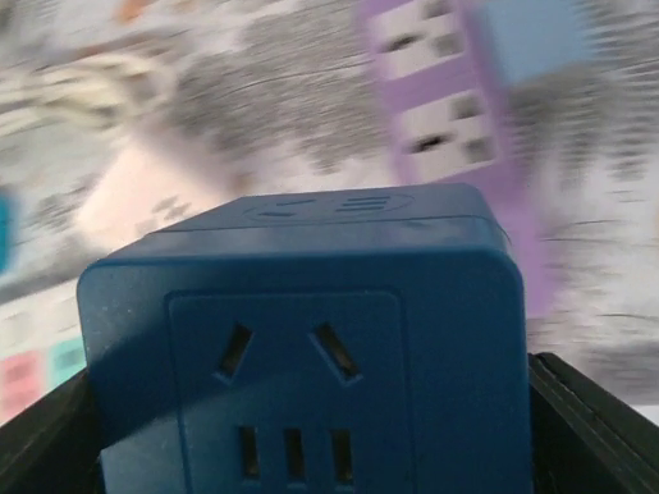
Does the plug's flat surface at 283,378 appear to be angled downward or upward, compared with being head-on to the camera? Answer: Down.
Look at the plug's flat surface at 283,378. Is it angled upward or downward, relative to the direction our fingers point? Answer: Up.
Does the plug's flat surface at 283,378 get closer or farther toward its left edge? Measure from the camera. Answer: Farther.
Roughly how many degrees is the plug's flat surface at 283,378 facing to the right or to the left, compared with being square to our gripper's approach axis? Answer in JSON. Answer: {"direction": "left", "degrees": 9}
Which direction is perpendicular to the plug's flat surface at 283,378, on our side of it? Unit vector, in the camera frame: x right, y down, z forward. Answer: x=-0.16, y=0.25, z=-0.95
